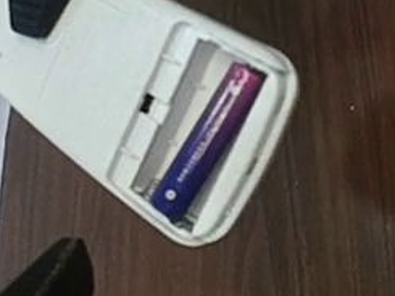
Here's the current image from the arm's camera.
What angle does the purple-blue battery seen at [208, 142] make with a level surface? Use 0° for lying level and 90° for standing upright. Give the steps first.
Ends: lower [162, 215]; upper [254, 68]
Axis, upper to lower (right, down, forward): x=-0.50, y=0.81, z=0.29
Up: x=-0.72, y=-0.17, z=-0.67
Result: 2 deg
